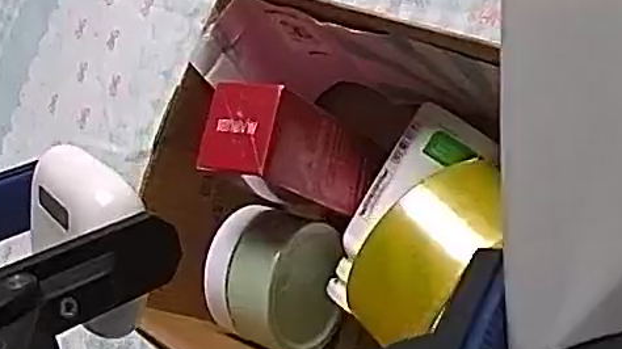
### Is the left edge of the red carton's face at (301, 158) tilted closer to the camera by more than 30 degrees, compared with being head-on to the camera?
yes

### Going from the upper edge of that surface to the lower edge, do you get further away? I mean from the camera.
yes

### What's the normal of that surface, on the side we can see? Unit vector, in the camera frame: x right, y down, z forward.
x=0.79, y=0.14, z=-0.60

